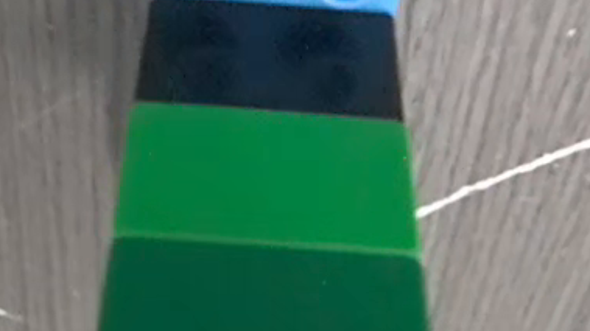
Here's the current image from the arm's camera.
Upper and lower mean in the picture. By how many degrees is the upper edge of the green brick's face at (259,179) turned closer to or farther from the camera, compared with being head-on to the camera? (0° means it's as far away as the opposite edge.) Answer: 40 degrees farther from the camera
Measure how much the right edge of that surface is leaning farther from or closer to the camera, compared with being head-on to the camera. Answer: 5 degrees farther from the camera
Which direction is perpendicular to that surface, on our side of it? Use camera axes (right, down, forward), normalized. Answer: [0.10, -0.65, -0.76]
